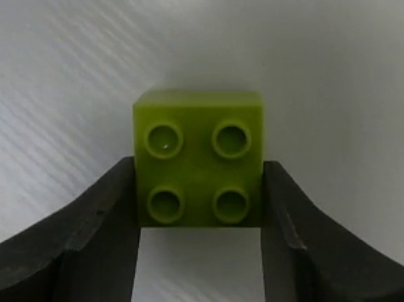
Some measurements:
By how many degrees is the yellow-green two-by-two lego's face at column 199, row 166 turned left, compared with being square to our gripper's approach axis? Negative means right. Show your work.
Normal (right, down, forward): (-0.04, 0.26, -0.96)
Fingers: (0.03, -0.82, 0.58)
Result: 0

